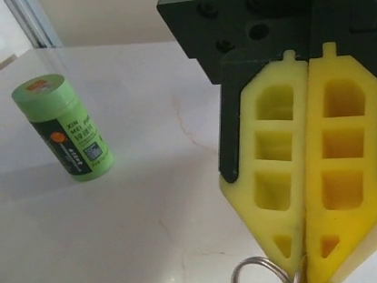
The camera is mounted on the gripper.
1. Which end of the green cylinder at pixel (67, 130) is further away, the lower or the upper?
lower
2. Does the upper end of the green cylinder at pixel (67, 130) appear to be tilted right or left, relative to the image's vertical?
left
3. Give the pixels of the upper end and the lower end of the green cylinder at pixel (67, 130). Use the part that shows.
(29, 80) and (100, 175)
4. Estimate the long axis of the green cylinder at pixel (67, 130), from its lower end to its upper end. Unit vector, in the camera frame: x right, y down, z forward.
x=-0.33, y=-0.75, z=-0.57
